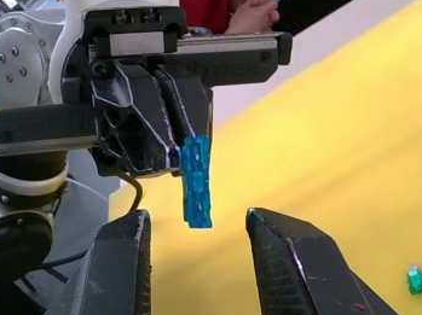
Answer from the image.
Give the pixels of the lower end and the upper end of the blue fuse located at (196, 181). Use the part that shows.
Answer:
(197, 227) and (195, 135)
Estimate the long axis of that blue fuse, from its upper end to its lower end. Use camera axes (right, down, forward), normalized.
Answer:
x=0.04, y=0.85, z=-0.53
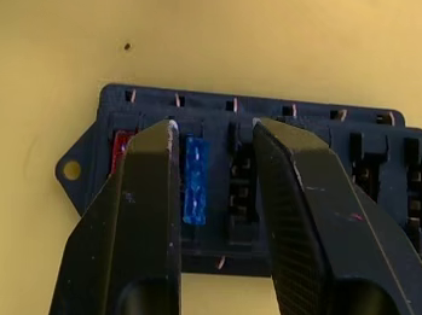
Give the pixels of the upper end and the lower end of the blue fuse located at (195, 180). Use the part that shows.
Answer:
(196, 137) and (195, 224)
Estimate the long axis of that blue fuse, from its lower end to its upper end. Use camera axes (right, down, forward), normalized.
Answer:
x=0.01, y=-0.99, z=0.13
